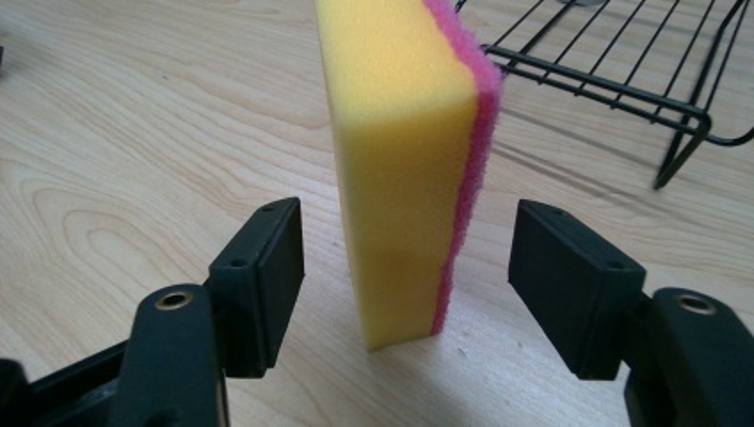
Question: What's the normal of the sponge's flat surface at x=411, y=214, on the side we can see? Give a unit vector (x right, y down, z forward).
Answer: x=0.18, y=0.77, z=-0.62

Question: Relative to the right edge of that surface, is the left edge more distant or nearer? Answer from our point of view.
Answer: Nearer

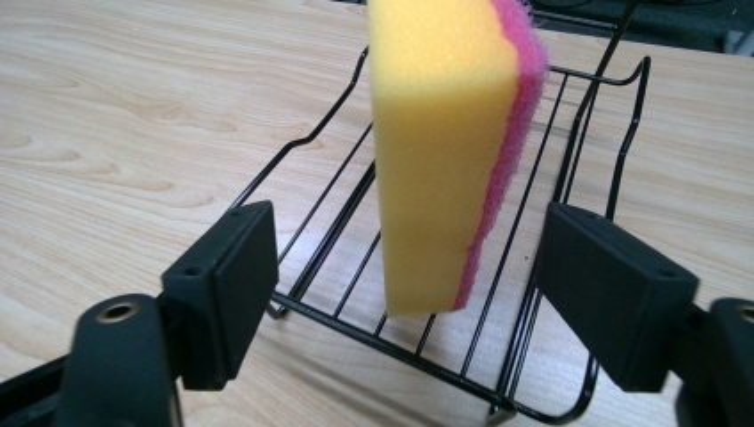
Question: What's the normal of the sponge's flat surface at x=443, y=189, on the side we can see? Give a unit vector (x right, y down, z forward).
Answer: x=-0.04, y=0.82, z=-0.57

